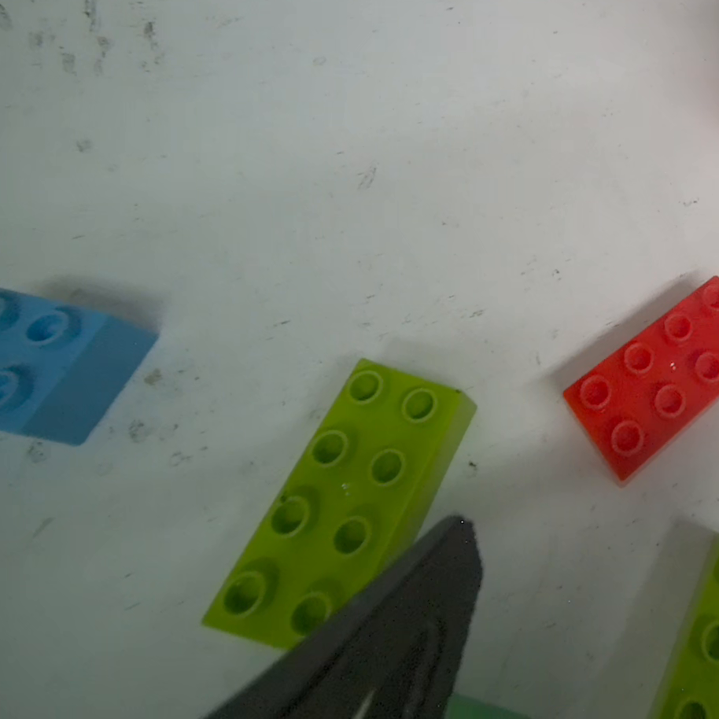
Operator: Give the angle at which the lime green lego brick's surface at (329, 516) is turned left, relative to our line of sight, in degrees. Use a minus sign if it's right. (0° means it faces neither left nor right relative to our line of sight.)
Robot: 26
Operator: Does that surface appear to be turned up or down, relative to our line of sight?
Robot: Up.
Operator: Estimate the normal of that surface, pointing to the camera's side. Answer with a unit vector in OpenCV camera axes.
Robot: [-0.40, -0.37, -0.84]
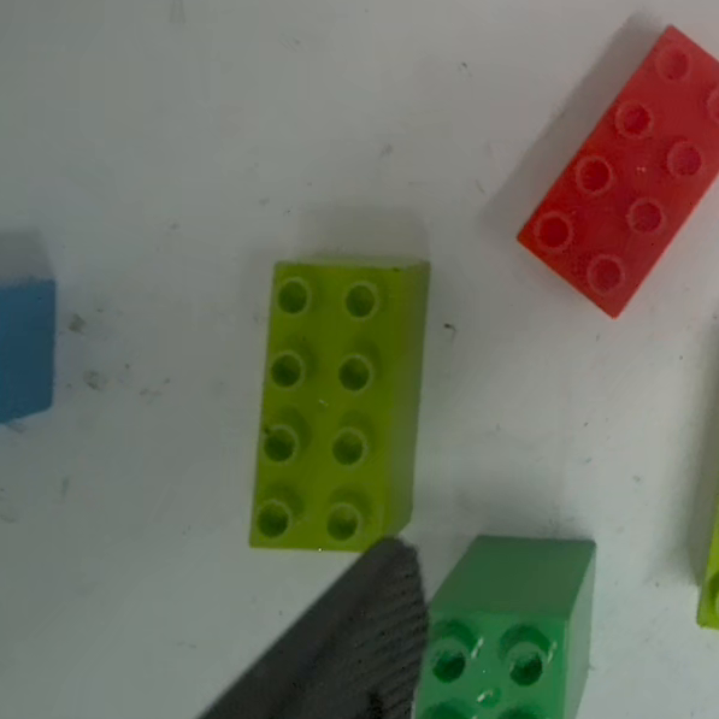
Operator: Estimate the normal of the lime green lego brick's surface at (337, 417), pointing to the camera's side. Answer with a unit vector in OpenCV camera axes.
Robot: [-0.41, 0.16, -0.90]
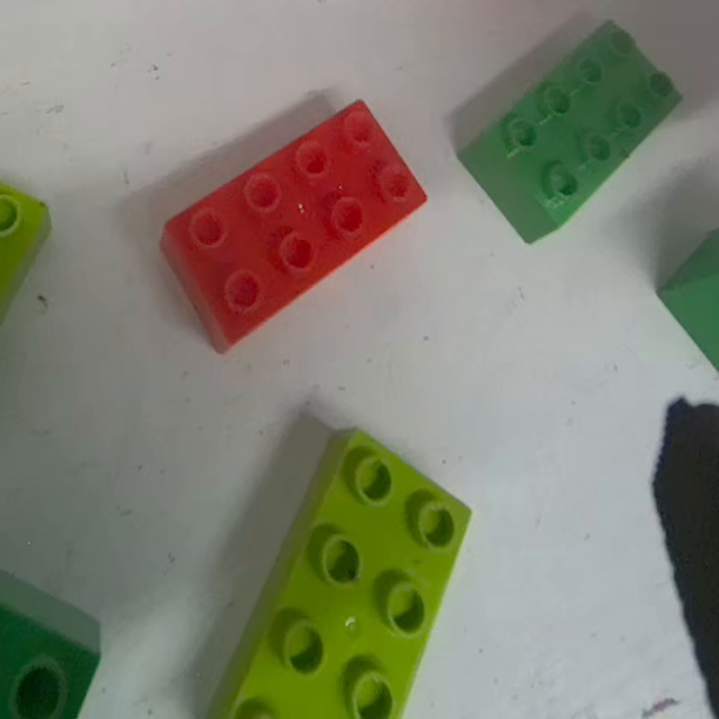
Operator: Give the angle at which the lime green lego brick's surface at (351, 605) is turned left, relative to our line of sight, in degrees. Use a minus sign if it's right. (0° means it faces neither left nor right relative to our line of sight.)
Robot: -18
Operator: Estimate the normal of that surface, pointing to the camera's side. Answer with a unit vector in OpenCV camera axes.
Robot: [0.31, -0.09, -0.95]
